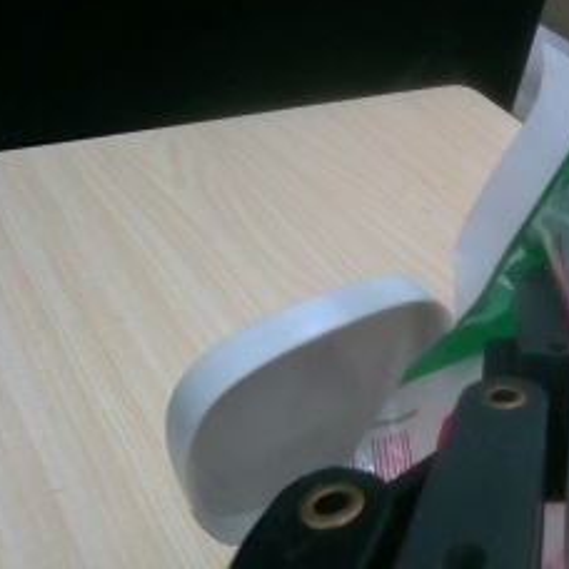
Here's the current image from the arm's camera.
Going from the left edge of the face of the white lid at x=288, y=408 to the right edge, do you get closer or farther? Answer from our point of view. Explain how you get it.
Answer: Normal (right, down, forward): (0.49, 0.64, -0.60)
Result: Farther.
